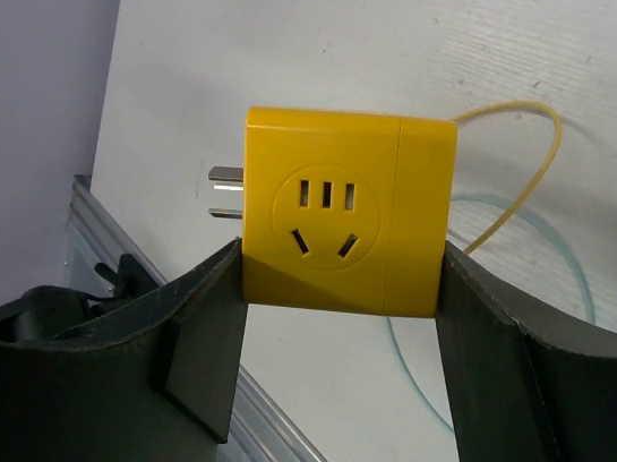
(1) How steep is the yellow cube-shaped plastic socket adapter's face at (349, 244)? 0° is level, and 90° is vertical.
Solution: 38°
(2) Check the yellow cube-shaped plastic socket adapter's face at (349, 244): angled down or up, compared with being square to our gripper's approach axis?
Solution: Up
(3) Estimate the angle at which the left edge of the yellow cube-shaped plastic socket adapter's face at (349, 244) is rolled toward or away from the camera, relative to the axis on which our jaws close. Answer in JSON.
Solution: {"direction": "away", "degrees": 3}
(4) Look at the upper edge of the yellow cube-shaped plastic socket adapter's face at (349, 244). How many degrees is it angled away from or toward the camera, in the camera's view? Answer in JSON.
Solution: {"direction": "toward", "degrees": 15}
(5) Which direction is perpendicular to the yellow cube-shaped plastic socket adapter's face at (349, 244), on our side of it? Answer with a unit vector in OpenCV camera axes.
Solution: [-0.14, 0.24, -0.96]
